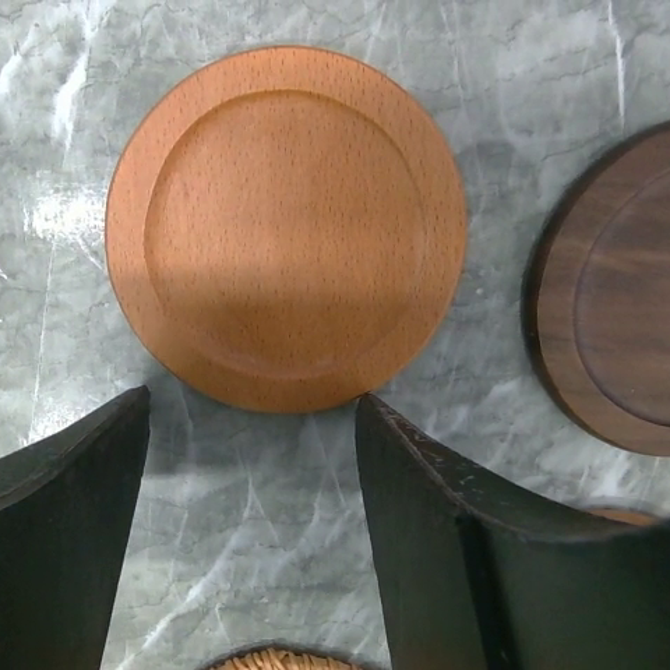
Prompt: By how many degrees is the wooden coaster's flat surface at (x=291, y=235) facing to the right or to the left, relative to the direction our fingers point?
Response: left by 1 deg

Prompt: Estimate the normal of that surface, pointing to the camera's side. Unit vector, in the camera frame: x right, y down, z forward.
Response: x=0.09, y=0.23, z=-0.97

